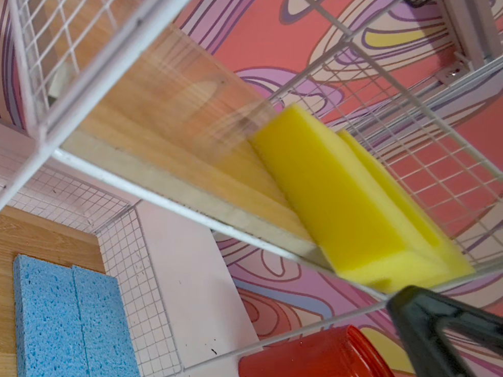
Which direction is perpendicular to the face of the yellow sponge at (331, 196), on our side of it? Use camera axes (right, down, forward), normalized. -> x=-0.43, y=-0.28, z=-0.86
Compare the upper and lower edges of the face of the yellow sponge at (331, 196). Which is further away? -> Upper.
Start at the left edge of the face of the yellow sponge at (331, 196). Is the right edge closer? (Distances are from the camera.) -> Yes.
